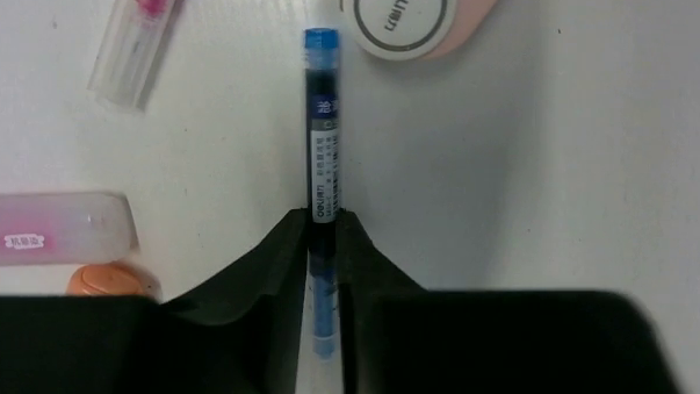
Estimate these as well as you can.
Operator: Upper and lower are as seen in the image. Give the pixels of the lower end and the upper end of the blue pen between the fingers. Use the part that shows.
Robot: (322, 358) and (323, 29)
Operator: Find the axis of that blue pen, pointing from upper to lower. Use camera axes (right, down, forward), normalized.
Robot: [-0.02, 0.91, 0.42]
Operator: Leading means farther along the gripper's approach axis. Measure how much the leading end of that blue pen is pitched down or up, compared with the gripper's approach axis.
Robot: 61 deg up
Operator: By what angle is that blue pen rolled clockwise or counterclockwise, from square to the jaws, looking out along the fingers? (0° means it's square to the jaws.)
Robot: 2 deg clockwise
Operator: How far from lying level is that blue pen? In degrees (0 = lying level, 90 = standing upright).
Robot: 0 deg
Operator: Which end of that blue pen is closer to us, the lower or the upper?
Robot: upper
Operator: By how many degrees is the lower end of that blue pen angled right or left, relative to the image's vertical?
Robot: 0 deg
